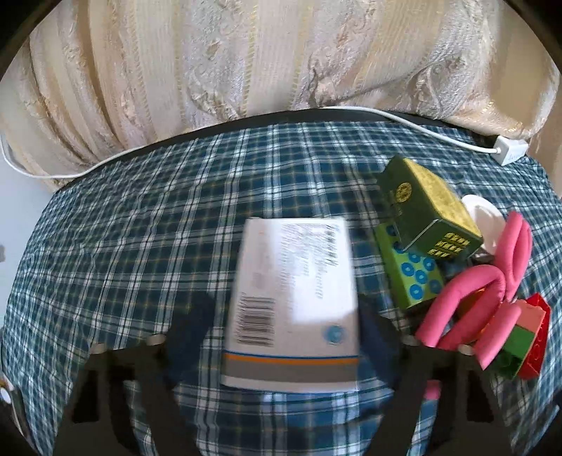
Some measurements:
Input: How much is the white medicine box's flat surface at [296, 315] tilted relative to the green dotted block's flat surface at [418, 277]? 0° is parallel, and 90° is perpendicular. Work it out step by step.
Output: Normal (right, down, forward): [-0.09, -0.63, -0.77]
Other normal: [-0.12, -0.61, -0.78]
Result: 3 deg
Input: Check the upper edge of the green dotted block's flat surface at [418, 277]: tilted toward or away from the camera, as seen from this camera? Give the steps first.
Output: Normal (right, down, forward): [-0.12, -0.61, -0.78]
Result: Away
